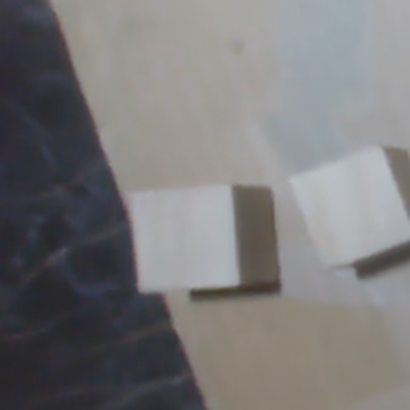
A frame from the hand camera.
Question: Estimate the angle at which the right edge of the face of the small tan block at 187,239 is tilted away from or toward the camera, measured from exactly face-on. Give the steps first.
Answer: Normal (right, down, forward): [-0.43, -0.02, -0.90]
Result: 26 deg toward

